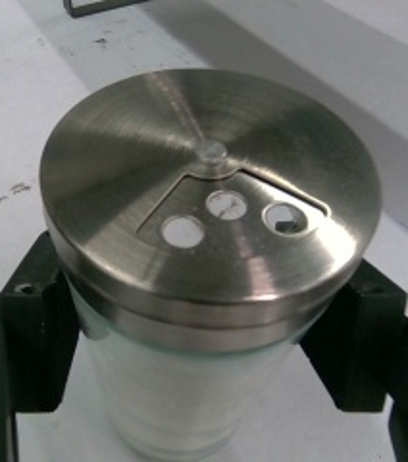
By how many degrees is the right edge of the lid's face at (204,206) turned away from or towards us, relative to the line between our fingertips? 0°
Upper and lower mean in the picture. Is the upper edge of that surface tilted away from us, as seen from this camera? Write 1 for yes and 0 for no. 1
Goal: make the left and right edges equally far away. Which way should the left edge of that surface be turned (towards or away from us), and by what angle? turn it away from us by 9°
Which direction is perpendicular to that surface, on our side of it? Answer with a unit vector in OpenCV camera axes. (0.12, -0.60, -0.79)
